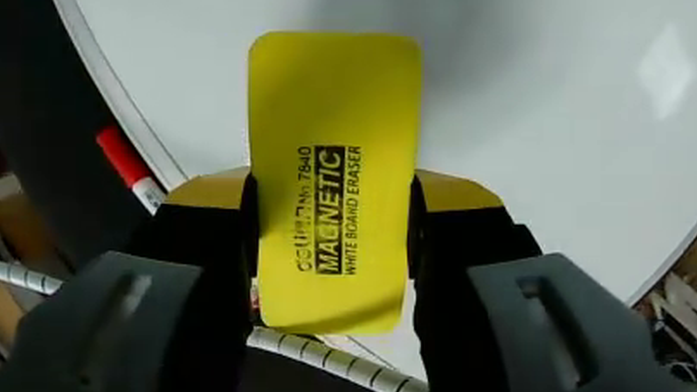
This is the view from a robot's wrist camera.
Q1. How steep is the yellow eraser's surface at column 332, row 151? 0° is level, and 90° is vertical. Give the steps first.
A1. Normal (right, down, forward): [0.07, 0.32, -0.94]
Up: [-0.03, 0.43, -0.90]
Result: 9 degrees

